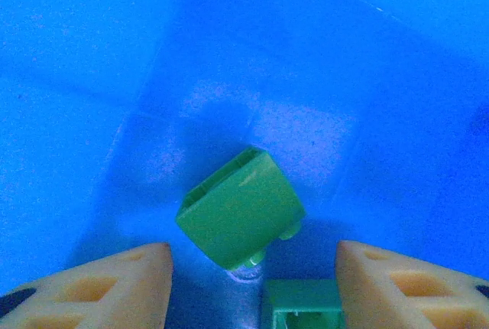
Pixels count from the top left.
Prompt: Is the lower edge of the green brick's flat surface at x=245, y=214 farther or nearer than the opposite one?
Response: farther

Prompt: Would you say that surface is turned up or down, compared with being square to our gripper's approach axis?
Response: up

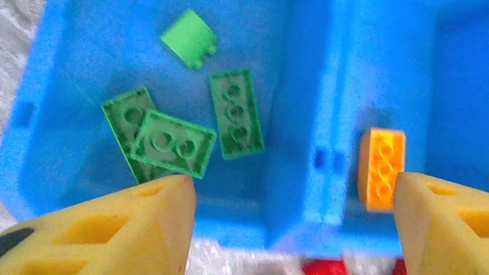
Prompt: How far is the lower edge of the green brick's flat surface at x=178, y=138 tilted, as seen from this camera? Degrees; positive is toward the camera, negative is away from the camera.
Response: 1

